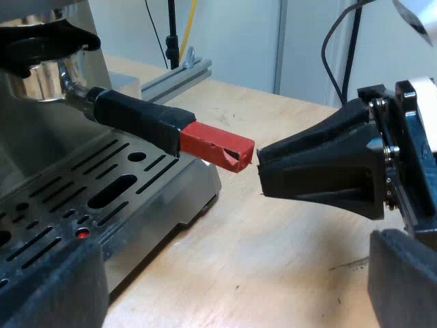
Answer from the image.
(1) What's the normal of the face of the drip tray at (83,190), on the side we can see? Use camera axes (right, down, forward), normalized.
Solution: [0.00, -0.84, -0.55]
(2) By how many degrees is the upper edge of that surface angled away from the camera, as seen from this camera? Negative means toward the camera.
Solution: 54
